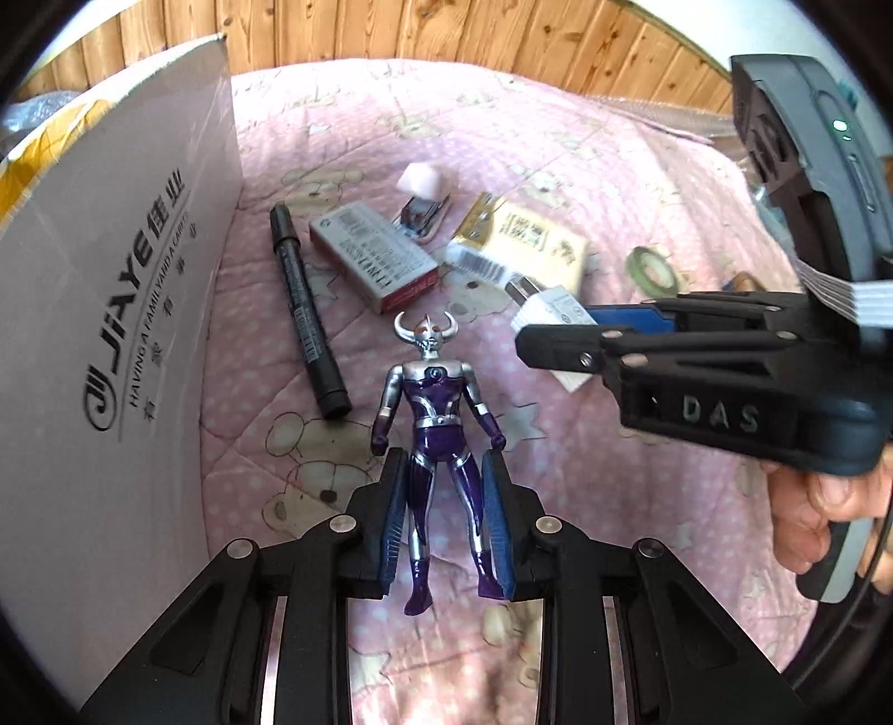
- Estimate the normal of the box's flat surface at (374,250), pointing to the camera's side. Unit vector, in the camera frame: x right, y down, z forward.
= [0.11, -0.39, -0.91]
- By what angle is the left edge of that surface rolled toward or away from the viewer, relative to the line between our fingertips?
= Toward the viewer by 5°.
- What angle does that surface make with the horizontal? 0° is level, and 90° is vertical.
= 5°.
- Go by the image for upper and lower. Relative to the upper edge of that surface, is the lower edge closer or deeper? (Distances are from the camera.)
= Closer.
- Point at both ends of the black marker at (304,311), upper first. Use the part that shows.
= (277,203) and (338,417)
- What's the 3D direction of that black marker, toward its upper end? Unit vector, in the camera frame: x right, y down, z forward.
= [-0.42, -0.85, 0.31]
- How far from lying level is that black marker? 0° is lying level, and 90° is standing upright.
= 0°.
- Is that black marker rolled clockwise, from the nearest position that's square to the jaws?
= No.
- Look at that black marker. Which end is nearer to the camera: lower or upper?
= The lower end.
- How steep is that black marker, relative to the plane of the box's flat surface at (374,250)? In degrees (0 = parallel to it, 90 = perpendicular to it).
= 0°.
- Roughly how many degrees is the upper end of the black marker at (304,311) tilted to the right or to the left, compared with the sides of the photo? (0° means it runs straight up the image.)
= To the left by 16°.
